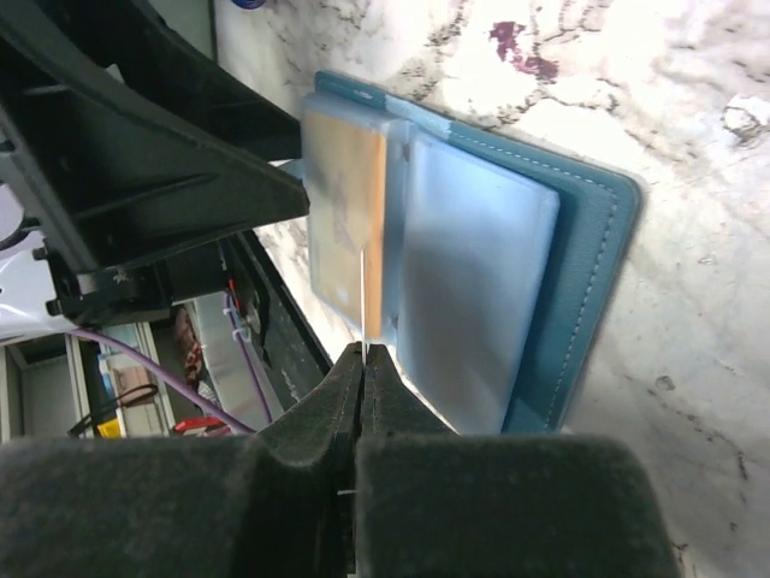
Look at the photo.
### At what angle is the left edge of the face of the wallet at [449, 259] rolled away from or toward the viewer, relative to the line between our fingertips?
Away by 51°

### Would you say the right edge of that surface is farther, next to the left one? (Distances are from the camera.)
Nope

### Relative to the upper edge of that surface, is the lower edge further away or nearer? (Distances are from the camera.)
Further away

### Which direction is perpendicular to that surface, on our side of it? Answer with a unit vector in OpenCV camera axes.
[-0.79, 0.27, -0.56]

